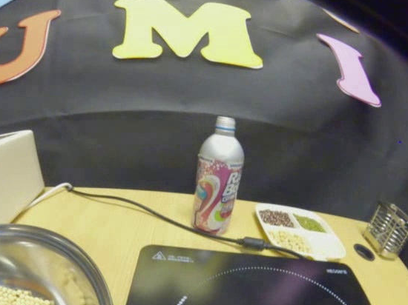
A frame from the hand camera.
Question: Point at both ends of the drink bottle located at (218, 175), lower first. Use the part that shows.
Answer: (210, 234) and (222, 116)

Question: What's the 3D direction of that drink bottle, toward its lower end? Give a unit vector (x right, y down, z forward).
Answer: [-0.08, 1.00, 0.03]

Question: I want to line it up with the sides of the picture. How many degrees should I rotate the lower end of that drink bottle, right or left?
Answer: Turn it right by 6 deg

